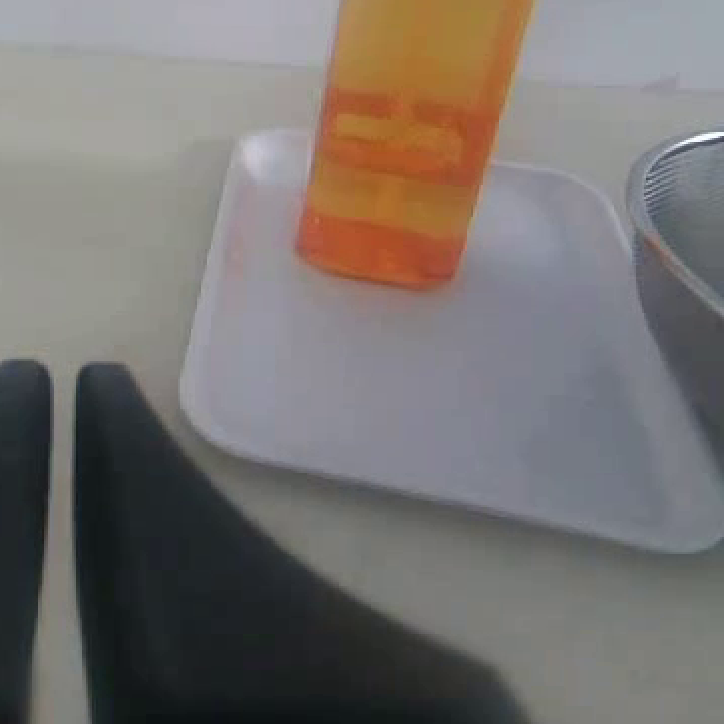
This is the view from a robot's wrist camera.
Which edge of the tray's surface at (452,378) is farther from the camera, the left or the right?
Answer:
the right edge
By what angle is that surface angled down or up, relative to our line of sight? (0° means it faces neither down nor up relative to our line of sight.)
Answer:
51 degrees up
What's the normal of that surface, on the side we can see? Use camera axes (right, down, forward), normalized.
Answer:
[0.21, -0.76, -0.62]
